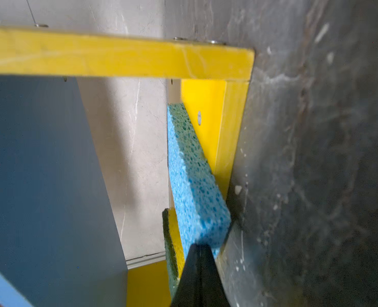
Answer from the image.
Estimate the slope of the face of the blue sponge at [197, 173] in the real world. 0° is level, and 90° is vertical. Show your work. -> Normal (right, down, forward): [0.00, -0.74, -0.67]
Up: [-0.97, 0.09, -0.22]
Result: 86 degrees
